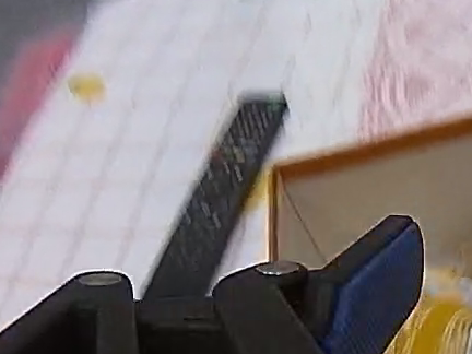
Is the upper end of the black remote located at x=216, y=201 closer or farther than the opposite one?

farther

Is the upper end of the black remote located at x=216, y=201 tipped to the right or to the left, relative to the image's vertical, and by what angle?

right by 26°

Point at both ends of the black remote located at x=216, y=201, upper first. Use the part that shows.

x=273, y=89 and x=164, y=314

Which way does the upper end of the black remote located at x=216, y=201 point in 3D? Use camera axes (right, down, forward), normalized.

x=0.37, y=-0.73, z=0.57

